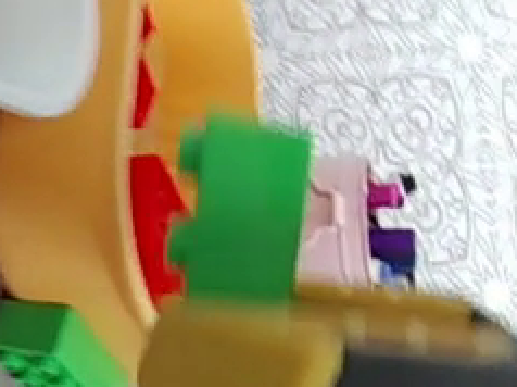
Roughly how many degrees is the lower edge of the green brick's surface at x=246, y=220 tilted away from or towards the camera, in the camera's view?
Towards by 2 degrees.
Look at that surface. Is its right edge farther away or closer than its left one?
Farther away.
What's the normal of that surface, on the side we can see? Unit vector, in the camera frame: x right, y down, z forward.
(0.17, -0.07, -0.98)
